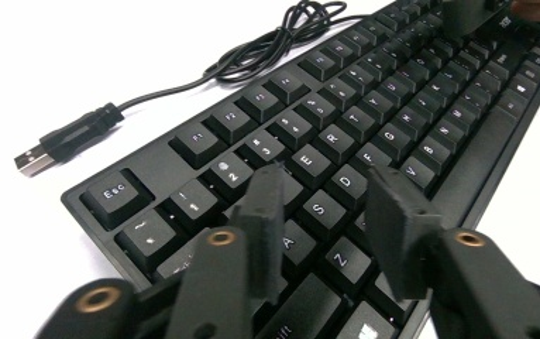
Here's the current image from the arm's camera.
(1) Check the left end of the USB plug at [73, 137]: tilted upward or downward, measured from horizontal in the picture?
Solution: downward
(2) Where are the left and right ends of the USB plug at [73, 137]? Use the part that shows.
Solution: [20, 171] and [118, 108]
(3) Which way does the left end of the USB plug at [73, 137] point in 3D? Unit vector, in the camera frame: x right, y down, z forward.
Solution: x=-0.68, y=0.65, z=-0.34
